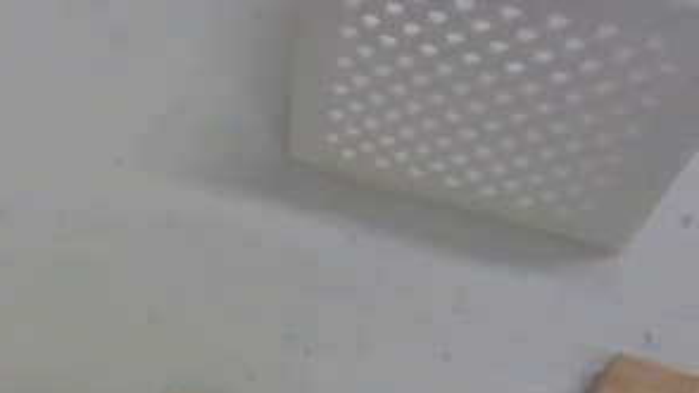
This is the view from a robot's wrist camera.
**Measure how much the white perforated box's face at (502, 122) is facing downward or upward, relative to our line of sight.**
Downward by 50 deg

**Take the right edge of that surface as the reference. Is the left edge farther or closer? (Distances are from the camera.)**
Farther

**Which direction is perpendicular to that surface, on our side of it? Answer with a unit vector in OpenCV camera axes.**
[-0.34, 0.77, -0.54]

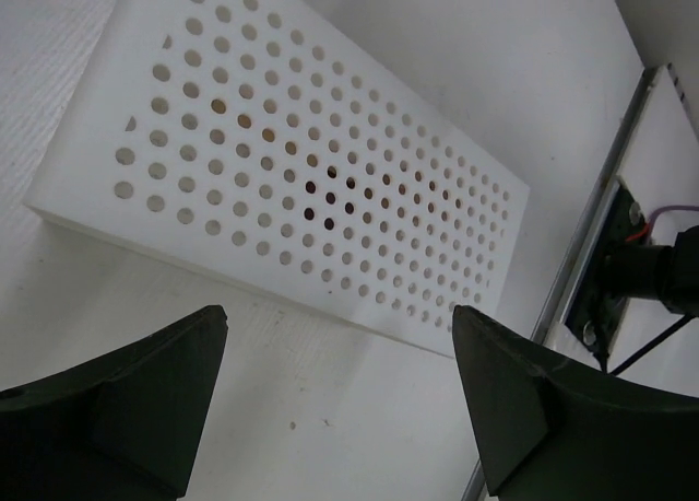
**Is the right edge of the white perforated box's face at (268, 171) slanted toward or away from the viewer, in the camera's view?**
Away from the viewer

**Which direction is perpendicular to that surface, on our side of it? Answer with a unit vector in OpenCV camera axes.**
[0.57, 0.01, -0.82]

